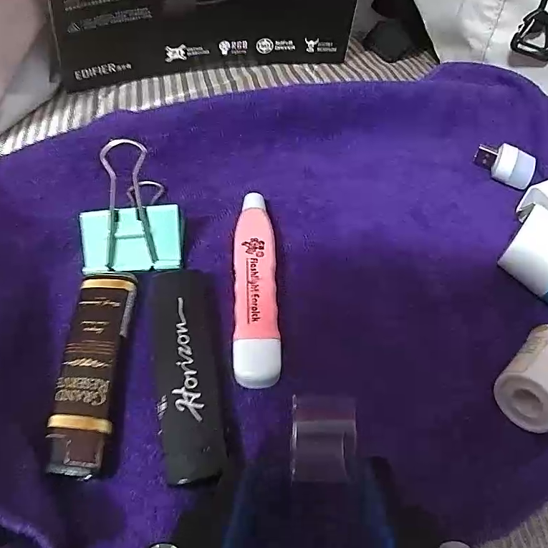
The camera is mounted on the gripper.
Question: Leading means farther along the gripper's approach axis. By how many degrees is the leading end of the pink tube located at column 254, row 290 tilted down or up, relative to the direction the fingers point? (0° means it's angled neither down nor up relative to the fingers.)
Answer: 49° up

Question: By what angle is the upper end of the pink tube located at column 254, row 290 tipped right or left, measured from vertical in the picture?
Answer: 2° left

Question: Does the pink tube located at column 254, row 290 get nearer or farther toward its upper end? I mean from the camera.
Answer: farther

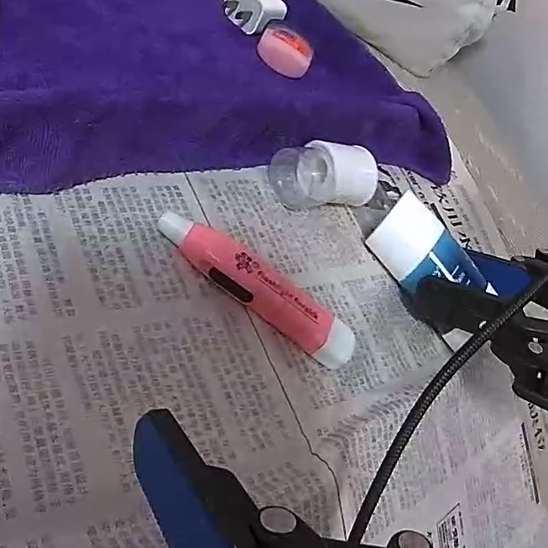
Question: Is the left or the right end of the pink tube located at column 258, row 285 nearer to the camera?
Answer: the left end

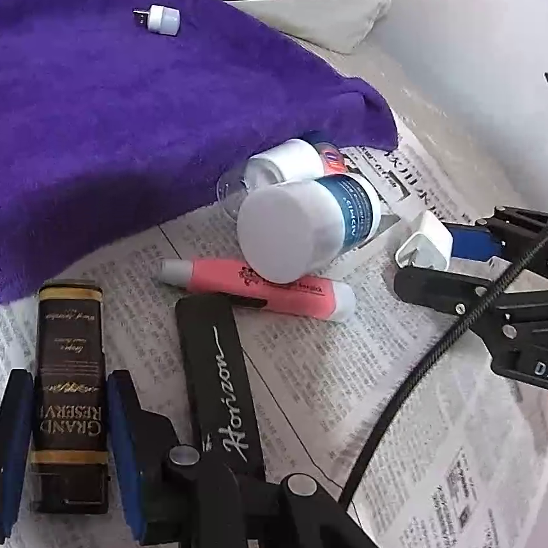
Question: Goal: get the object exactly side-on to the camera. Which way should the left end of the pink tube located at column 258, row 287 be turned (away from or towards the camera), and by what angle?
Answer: turn it 23° away from the camera

